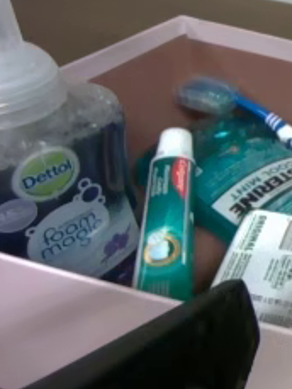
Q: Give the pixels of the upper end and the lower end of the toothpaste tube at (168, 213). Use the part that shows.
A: (174, 128) and (161, 302)
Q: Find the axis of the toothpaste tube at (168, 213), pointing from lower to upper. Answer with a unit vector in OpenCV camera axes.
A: (0.04, -0.85, 0.53)
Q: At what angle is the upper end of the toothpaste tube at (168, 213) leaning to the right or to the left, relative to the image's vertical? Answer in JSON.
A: {"direction": "right", "degrees": 4}
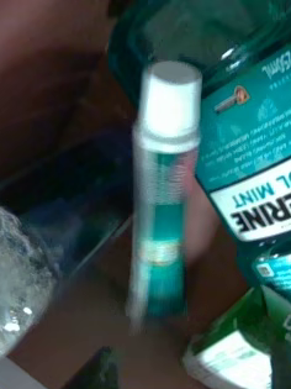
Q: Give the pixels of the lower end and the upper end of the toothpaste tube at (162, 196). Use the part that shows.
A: (154, 327) and (169, 61)
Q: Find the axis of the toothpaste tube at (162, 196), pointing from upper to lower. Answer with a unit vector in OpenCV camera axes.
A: (-0.01, 0.75, 0.66)
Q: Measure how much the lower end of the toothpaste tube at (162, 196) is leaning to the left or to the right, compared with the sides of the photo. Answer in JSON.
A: {"direction": "left", "degrees": 3}
